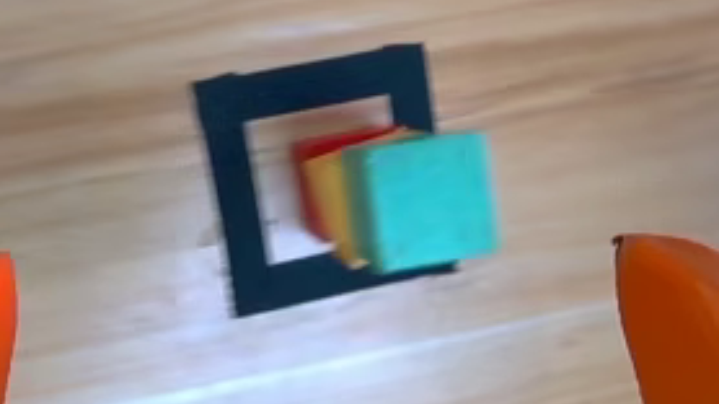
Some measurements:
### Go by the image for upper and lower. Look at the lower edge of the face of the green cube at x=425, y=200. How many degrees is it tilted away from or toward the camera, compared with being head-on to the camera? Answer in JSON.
{"direction": "away", "degrees": 5}

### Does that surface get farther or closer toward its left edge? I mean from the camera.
closer

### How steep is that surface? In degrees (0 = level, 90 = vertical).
2°

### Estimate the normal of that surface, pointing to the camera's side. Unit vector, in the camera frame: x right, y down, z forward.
x=0.24, y=0.09, z=-0.97

